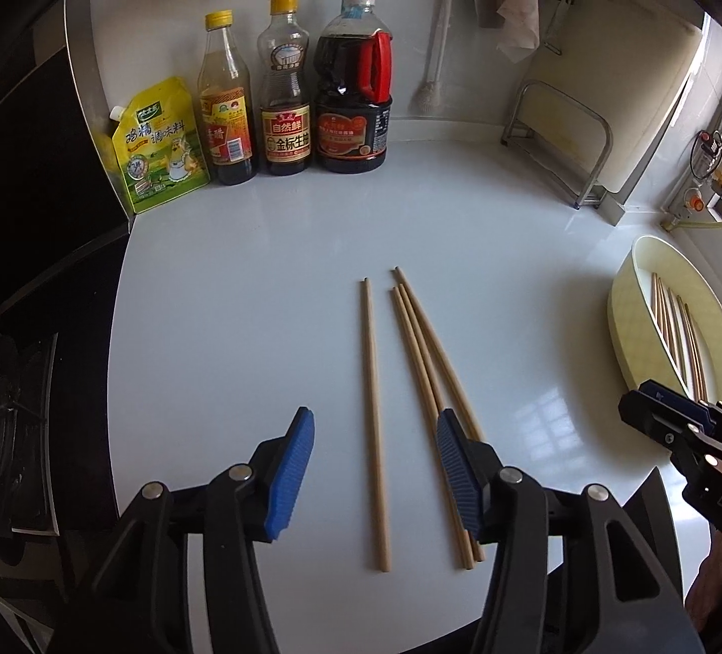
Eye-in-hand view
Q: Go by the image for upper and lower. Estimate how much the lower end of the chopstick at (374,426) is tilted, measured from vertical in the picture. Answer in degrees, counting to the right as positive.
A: 3
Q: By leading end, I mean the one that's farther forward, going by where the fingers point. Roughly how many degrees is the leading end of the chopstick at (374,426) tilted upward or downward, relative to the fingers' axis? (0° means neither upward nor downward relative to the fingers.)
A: up by 46°
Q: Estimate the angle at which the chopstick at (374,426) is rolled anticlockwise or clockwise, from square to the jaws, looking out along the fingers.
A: anticlockwise by 4°
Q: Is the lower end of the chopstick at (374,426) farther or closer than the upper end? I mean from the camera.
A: closer
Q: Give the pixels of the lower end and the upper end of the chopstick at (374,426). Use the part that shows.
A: (383,572) and (366,278)
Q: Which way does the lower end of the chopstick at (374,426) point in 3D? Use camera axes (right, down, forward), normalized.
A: x=0.03, y=0.86, z=-0.51
